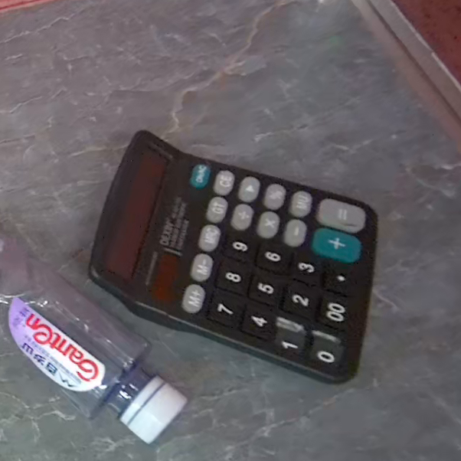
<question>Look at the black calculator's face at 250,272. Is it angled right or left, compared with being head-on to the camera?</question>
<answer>Right</answer>
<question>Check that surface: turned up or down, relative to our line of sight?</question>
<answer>Up</answer>
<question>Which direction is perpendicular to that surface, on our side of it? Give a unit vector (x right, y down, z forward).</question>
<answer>x=0.37, y=-0.49, z=-0.79</answer>
